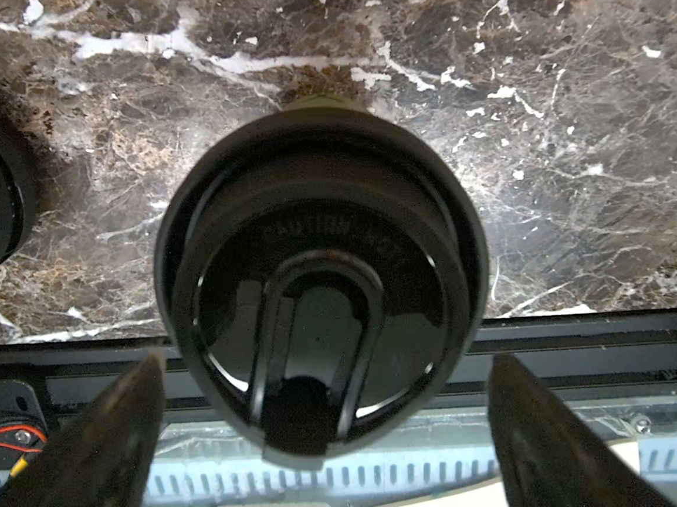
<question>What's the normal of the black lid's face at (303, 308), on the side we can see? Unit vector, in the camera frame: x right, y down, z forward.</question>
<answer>x=-0.04, y=0.49, z=-0.87</answer>
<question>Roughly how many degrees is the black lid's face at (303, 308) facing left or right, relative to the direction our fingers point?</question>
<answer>4° left.</answer>
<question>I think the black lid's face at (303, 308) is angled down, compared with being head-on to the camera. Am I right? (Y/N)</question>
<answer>Y</answer>
